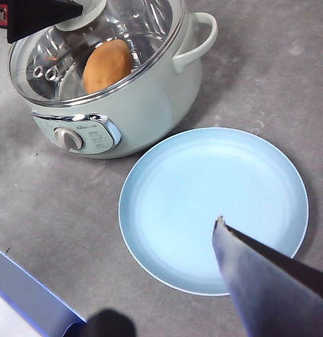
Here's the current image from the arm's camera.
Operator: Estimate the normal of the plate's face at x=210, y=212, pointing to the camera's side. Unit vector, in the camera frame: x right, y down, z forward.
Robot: x=-0.22, y=-0.46, z=-0.86
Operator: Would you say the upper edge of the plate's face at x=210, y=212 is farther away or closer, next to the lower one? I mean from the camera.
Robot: Farther away
